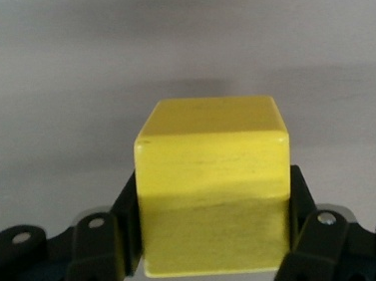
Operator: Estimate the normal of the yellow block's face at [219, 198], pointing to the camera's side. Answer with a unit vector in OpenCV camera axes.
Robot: x=-0.09, y=0.31, z=-0.95
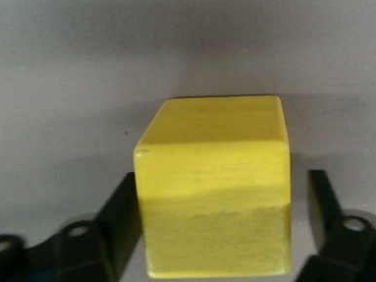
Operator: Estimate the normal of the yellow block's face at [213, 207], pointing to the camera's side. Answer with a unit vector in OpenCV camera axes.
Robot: x=-0.17, y=0.41, z=-0.90
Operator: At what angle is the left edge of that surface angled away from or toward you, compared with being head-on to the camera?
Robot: 7 degrees away from me
